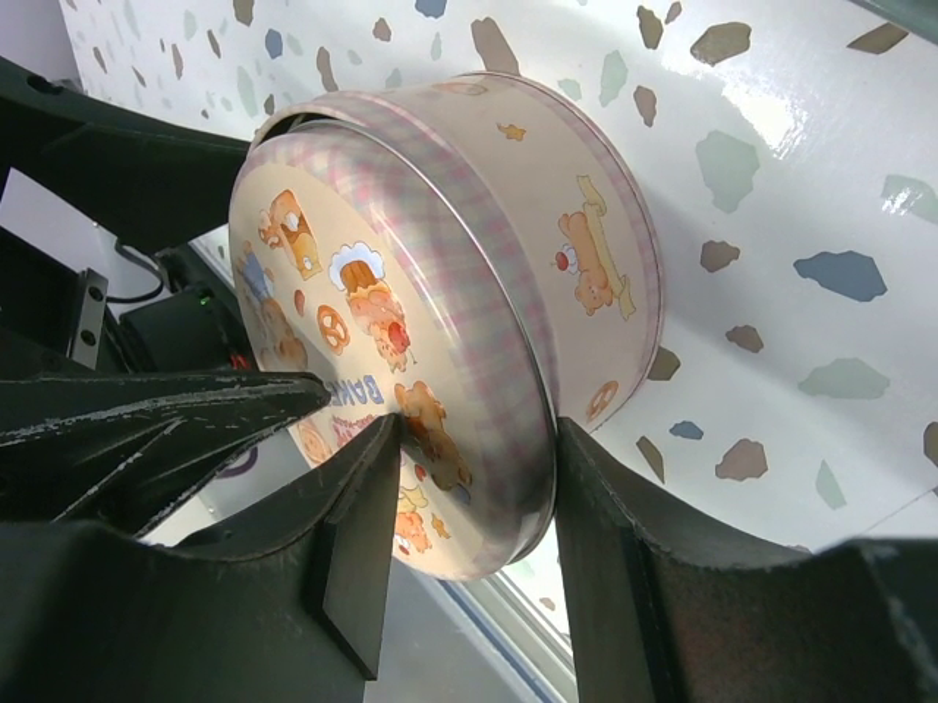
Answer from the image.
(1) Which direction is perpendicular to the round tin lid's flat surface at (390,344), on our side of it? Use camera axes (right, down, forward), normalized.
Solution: (-0.70, 0.39, -0.59)
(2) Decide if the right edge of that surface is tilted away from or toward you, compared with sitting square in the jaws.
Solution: toward
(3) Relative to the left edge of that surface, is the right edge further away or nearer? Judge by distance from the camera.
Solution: nearer
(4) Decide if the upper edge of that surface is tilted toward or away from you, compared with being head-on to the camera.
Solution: toward
